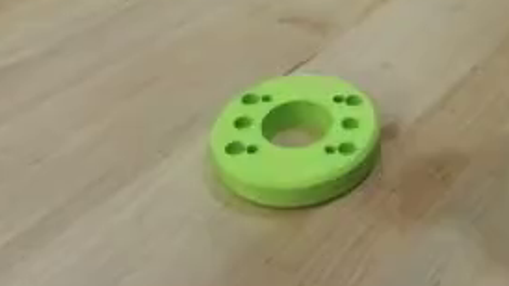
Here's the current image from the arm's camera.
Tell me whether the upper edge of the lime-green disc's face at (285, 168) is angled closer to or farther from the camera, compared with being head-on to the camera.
farther
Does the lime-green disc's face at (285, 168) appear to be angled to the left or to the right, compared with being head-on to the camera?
left
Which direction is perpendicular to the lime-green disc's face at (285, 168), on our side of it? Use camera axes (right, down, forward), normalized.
x=-0.14, y=-0.70, z=-0.70
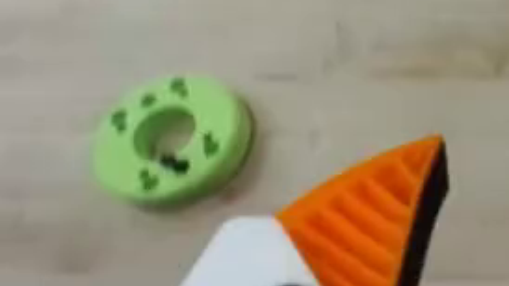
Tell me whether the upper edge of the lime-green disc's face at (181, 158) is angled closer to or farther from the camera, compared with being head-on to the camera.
farther
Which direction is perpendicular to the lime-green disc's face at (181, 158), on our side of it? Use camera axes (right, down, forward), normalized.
x=-0.43, y=-0.42, z=-0.80
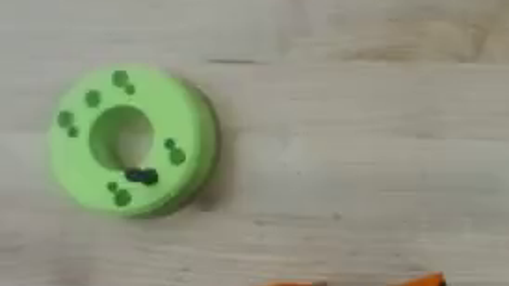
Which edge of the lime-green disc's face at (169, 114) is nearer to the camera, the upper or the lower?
lower
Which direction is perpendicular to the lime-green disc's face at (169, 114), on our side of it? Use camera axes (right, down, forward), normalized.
x=-0.47, y=-0.20, z=-0.86
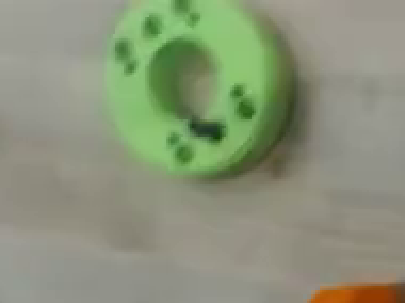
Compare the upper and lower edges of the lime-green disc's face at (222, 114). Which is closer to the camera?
lower
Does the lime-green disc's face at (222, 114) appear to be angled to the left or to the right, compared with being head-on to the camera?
left
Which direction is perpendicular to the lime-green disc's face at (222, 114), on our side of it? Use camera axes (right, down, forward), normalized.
x=-0.56, y=-0.15, z=-0.82
